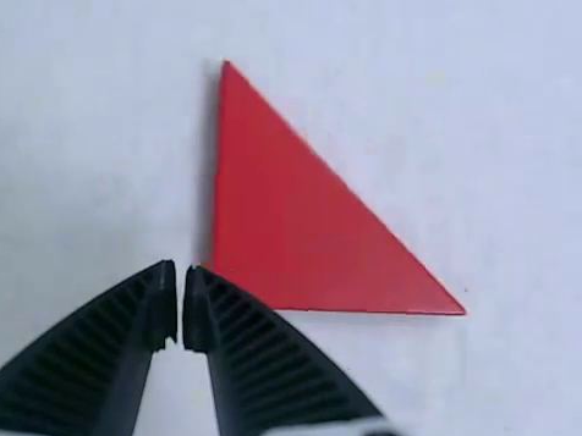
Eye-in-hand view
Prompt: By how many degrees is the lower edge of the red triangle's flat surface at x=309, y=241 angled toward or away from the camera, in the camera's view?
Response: 0 deg

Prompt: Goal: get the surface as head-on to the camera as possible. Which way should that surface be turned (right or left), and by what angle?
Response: Turn it left by 10 deg

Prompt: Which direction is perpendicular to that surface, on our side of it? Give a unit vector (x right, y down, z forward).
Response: [0.15, -0.04, -0.99]

